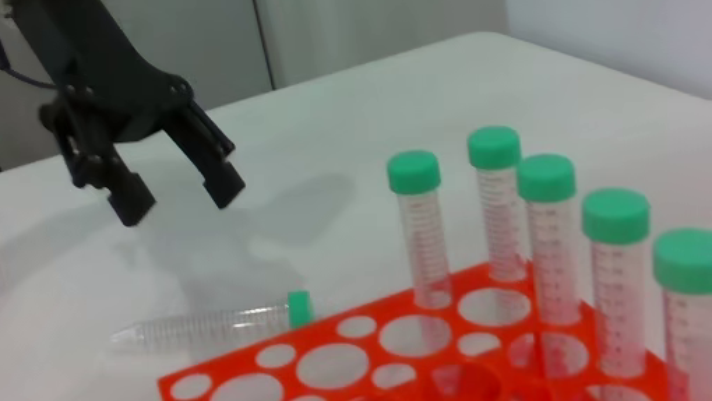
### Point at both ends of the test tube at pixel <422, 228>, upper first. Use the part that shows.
<410, 151> and <436, 308>

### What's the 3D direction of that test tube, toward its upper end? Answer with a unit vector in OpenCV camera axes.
(-0.16, -0.81, -0.56)

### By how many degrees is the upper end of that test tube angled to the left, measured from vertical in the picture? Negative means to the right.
9

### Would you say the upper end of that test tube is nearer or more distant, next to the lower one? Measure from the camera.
nearer

